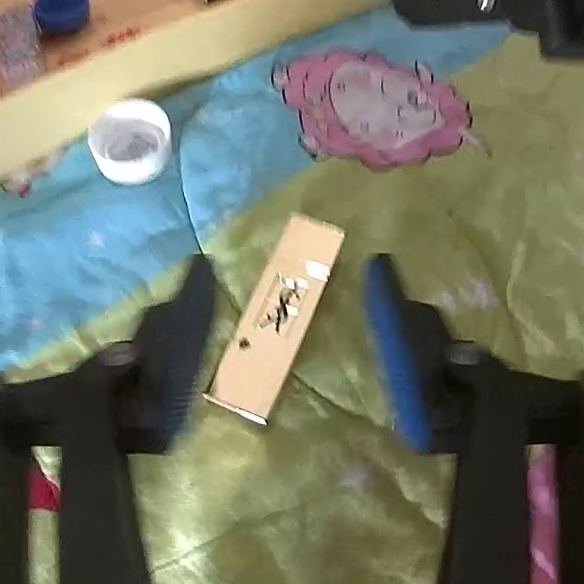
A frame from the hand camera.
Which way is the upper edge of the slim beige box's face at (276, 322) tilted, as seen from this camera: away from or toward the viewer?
away
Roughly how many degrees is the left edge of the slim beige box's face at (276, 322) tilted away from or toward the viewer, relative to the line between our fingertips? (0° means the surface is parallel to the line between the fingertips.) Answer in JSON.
{"direction": "toward", "degrees": 2}
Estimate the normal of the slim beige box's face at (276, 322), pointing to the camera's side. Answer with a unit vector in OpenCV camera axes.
[0.05, -0.37, -0.93]
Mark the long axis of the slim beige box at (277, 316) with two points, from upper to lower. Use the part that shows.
(321, 219) and (231, 412)
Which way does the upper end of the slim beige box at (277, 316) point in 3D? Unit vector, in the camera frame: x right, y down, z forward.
[0.38, -0.85, 0.36]
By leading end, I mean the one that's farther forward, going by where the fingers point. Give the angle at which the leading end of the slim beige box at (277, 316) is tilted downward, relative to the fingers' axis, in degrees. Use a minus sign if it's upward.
-34
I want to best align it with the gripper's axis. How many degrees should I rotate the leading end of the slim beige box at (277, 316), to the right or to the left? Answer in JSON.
{"turn": "left", "degrees": 26}
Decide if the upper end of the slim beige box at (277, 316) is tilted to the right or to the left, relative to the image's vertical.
right
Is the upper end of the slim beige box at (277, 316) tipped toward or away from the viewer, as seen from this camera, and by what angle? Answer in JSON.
{"direction": "away", "degrees": 19}
